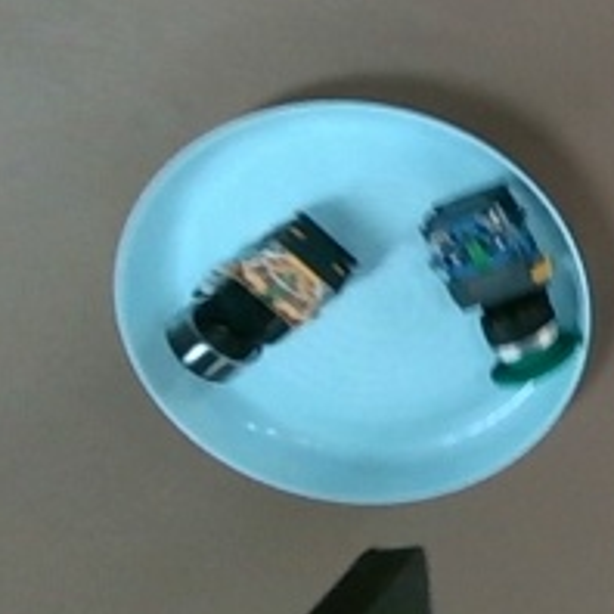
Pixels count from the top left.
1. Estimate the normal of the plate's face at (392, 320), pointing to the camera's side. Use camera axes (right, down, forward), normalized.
[-0.29, 0.49, -0.82]
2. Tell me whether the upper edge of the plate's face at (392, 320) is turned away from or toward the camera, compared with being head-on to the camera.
Toward.
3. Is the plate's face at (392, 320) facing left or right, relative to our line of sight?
Left.
